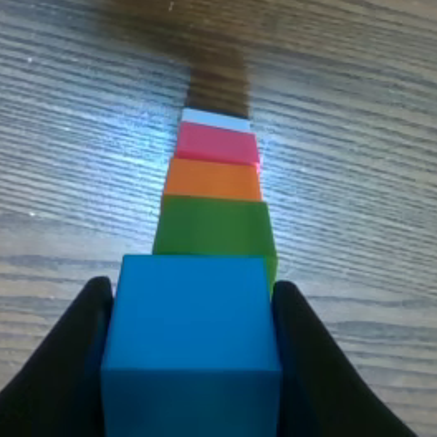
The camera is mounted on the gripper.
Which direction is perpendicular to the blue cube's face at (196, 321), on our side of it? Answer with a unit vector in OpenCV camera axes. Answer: [0.06, -0.79, -0.61]
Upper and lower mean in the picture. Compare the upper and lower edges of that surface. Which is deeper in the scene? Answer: Upper
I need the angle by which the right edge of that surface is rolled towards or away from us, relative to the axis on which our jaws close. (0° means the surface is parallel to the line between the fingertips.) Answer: 0 deg
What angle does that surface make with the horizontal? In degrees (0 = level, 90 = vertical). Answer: 79 deg
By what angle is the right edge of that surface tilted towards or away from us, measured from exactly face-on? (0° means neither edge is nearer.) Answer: 3 deg away
